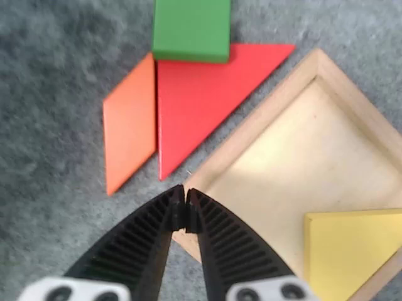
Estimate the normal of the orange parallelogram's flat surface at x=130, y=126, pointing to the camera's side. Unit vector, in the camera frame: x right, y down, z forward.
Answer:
[0.02, 0.12, -0.99]
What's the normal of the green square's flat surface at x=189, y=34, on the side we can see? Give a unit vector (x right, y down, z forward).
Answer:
[0.11, -0.05, -0.99]
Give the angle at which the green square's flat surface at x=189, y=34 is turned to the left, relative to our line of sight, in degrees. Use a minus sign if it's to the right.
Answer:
-5
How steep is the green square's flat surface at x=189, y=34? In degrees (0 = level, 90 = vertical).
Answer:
11°
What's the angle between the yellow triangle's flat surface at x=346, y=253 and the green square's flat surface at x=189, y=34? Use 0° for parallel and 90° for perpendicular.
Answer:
12°
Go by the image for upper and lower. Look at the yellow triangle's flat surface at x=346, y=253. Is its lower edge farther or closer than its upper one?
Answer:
Farther
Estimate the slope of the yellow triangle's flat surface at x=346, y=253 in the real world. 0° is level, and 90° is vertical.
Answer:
1°
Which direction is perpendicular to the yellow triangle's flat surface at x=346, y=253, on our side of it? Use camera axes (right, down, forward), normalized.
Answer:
[0.03, 0.14, -0.99]
